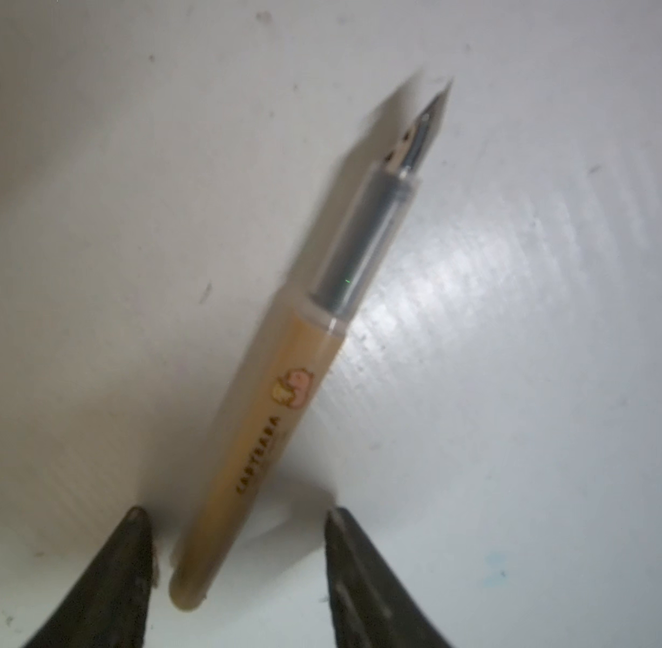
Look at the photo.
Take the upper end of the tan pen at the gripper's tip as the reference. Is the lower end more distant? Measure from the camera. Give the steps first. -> Ends: lower (173, 603); upper (442, 83)
Axis, upper to lower (right, down, forward): (-0.47, 0.87, 0.12)
Result: yes
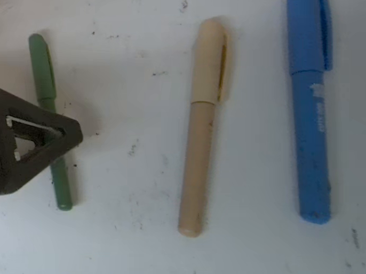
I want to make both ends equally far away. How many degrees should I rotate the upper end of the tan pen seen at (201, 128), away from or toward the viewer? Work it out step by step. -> Ends: upper (214, 19); lower (188, 236)
Axis, lower to upper (right, down, forward): (0.12, -0.93, 0.35)
Result: turn it 23 degrees toward the viewer
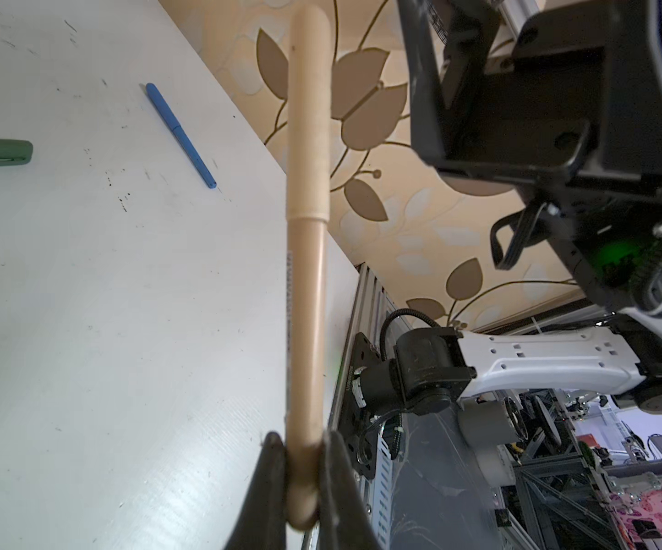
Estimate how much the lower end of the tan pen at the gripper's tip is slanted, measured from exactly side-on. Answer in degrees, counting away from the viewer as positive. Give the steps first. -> Ends: lower (302, 529); upper (311, 5)
Axis, upper to lower (right, down, forward): (-0.02, 1.00, 0.00)
Result: -1
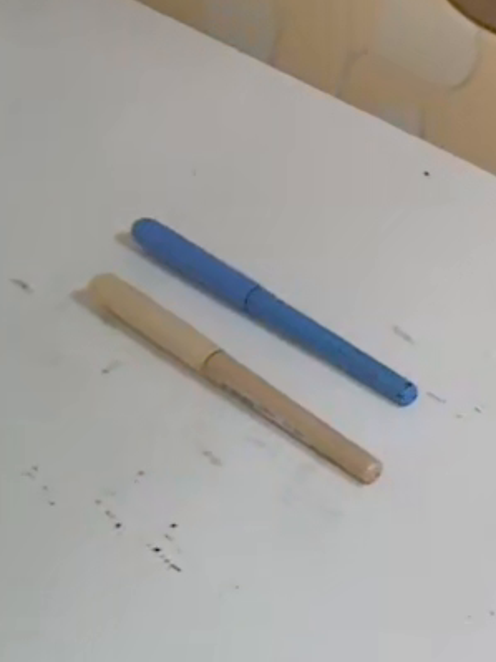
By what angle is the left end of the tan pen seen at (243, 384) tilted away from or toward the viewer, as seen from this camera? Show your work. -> Ends: left (91, 280); right (378, 475)
Axis, right to left (right, down, forward): (-0.69, -0.48, 0.55)
Result: 32 degrees away from the viewer
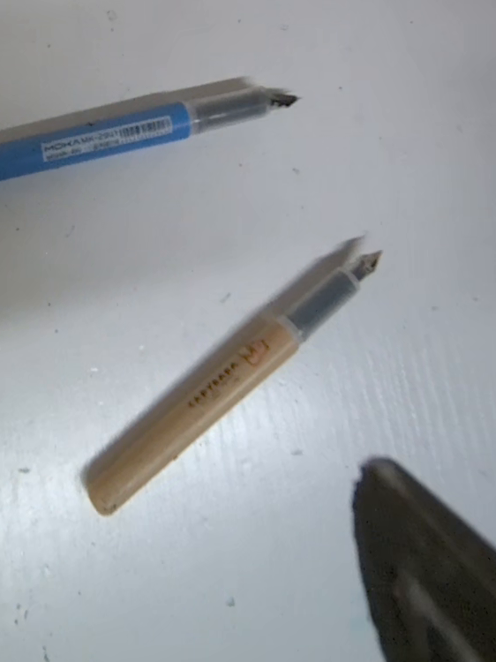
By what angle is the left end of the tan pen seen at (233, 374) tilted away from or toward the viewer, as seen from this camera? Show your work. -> Ends: left (89, 497); right (377, 251)
Axis, right to left (right, down, forward): (-0.75, 0.61, -0.27)
Result: 13 degrees toward the viewer
